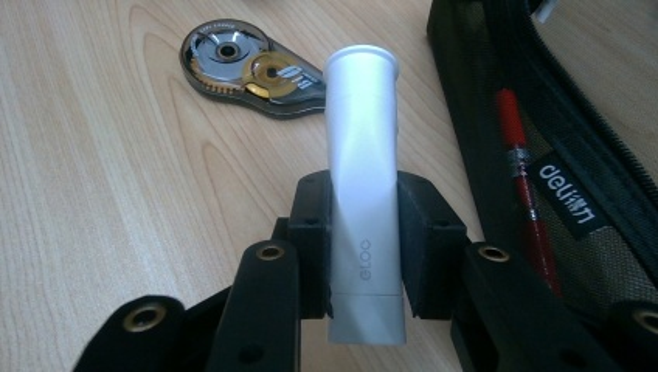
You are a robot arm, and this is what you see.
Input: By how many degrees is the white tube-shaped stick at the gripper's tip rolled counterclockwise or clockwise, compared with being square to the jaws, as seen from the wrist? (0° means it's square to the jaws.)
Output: counterclockwise by 2°
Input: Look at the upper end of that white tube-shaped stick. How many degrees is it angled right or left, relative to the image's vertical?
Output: left by 3°
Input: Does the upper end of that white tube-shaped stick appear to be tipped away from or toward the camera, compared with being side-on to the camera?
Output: away from the camera
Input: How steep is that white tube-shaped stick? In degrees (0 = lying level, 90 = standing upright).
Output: 13°
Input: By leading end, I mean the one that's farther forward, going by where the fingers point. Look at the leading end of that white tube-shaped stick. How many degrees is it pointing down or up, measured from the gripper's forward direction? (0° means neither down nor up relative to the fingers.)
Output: up by 58°
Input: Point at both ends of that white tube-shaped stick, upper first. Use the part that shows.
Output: column 355, row 45 and column 369, row 344
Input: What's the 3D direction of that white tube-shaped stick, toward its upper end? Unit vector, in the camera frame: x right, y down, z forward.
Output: x=-0.02, y=-0.97, z=0.26
